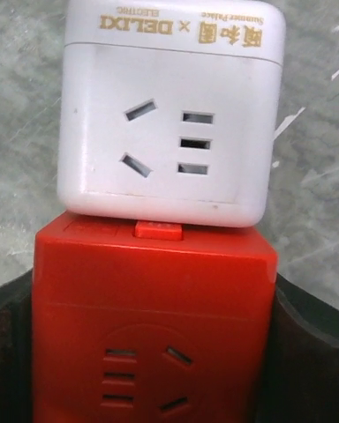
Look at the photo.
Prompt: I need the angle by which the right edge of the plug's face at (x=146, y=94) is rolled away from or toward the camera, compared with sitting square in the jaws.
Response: 0°.

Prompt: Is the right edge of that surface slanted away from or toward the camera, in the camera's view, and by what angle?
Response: 3° toward the camera.

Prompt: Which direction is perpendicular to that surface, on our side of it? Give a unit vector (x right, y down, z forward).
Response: (0.00, 0.13, -0.99)

